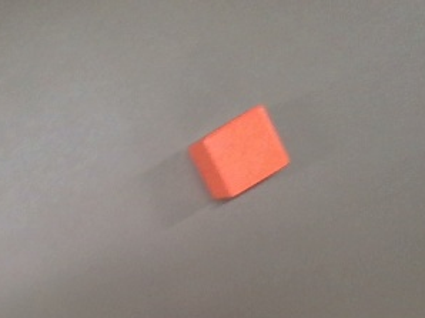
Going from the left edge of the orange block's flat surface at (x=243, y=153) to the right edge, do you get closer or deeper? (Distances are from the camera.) Deeper.
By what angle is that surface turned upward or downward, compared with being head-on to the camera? Upward by 6 deg.
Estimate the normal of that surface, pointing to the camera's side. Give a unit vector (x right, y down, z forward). x=0.27, y=-0.10, z=-0.96
